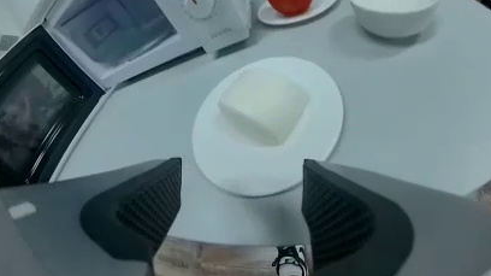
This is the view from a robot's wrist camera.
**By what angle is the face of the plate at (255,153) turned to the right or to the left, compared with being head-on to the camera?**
To the left by 23°.

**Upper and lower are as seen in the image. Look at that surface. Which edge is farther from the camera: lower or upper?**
The upper edge.

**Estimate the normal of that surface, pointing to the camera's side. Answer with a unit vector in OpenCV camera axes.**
x=-0.40, y=-0.42, z=-0.81

